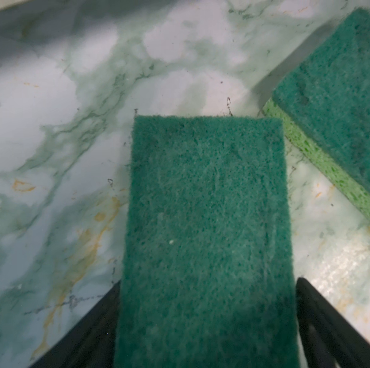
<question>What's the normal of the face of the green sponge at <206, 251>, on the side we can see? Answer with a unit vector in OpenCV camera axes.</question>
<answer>x=-0.11, y=-0.15, z=-0.98</answer>
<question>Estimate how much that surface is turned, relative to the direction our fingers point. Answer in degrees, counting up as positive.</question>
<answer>39</answer>
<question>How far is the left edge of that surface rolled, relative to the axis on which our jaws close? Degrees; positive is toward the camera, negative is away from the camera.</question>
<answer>0</answer>
